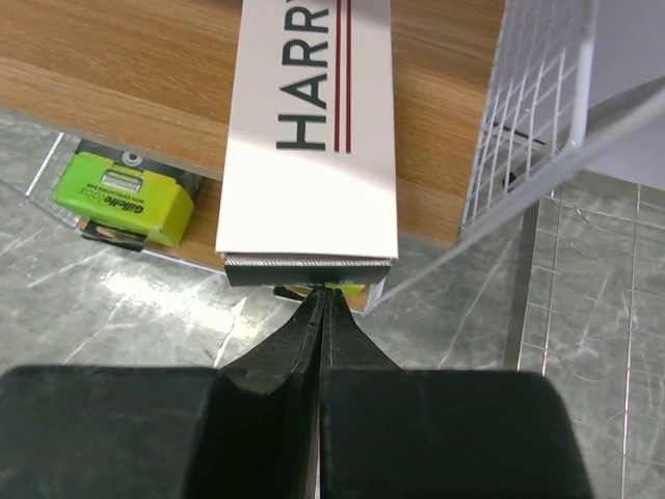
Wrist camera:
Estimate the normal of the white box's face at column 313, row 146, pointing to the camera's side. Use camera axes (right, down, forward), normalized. (0.07, -0.32, -0.95)
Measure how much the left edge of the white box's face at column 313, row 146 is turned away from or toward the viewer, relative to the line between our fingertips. 6 degrees toward the viewer
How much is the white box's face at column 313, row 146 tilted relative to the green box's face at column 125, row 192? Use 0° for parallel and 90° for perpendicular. 3 degrees
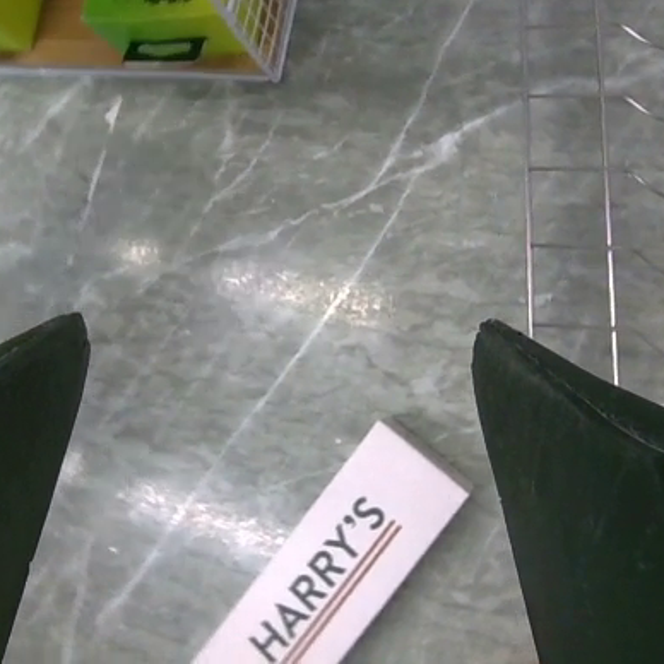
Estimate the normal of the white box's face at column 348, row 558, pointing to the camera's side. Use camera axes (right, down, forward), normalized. (-0.25, -0.09, -0.96)
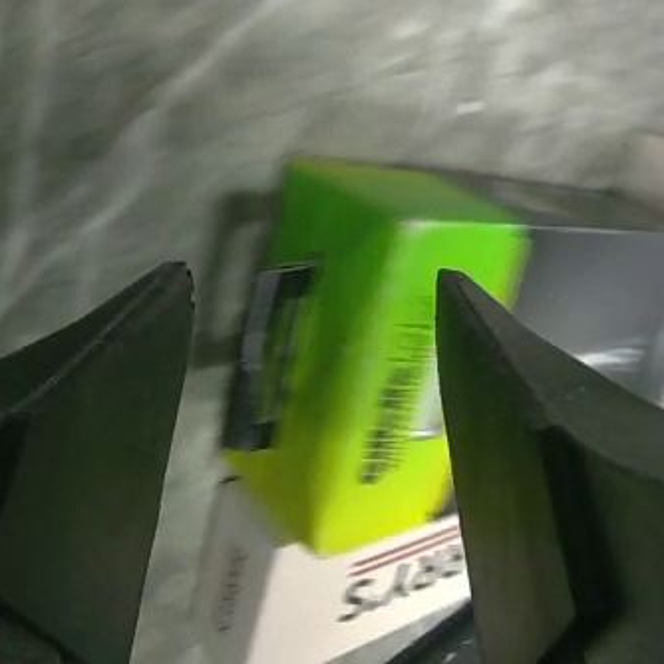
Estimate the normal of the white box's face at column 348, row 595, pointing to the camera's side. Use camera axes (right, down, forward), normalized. (0.60, 0.43, -0.68)
